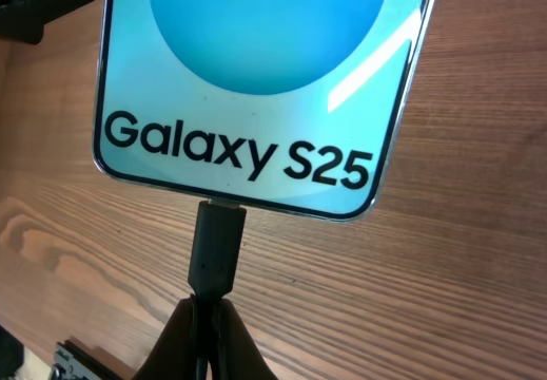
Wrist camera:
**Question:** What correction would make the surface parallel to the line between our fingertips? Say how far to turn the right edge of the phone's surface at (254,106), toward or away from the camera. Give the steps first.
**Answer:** Normal (right, down, forward): (0.07, 0.15, -0.99)
Line between the fingertips: (0.98, 0.01, 0.19)
Result: Turn it 7 degrees away from the camera.

